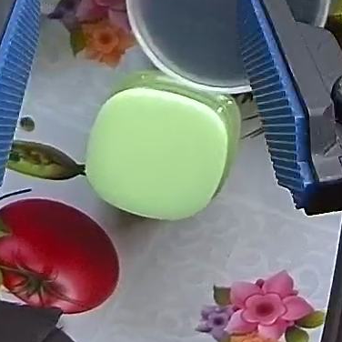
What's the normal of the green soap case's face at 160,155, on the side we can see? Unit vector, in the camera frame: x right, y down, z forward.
x=-0.13, y=0.26, z=-0.96
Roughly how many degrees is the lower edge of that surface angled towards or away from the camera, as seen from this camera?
13° away from the camera
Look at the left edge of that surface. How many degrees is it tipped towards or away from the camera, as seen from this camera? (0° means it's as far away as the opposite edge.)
9° away from the camera
